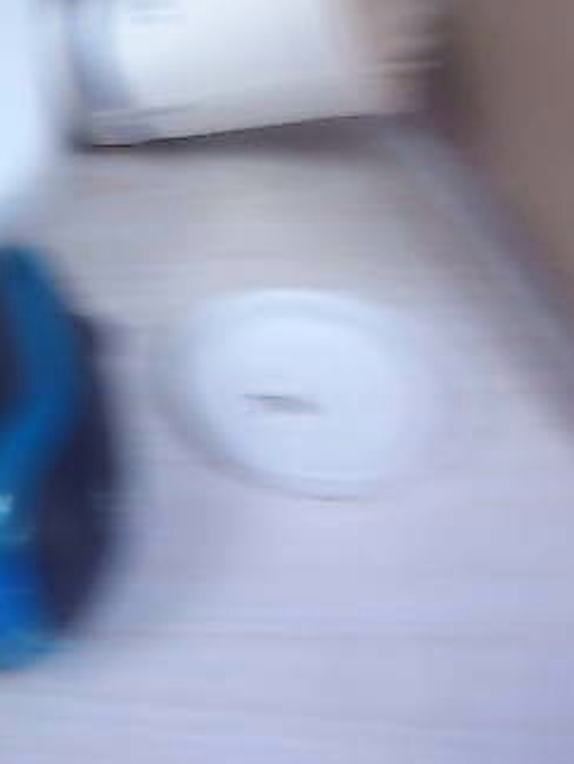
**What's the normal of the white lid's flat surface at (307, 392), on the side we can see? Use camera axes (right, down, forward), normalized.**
[0.13, -0.67, -0.73]

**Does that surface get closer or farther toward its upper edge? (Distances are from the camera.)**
farther

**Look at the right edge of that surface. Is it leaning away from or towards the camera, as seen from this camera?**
away

